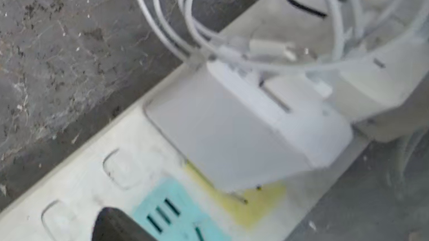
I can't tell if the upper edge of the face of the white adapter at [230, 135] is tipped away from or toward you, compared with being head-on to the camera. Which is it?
Toward
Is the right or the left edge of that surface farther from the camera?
Left
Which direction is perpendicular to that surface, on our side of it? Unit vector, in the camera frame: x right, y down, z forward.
x=-0.45, y=0.56, z=-0.70
